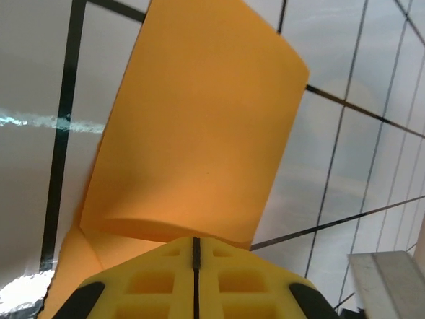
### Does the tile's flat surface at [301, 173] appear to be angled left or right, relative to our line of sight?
right

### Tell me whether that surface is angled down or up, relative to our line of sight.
down

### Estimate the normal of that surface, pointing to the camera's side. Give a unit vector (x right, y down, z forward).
x=0.70, y=0.22, z=-0.68

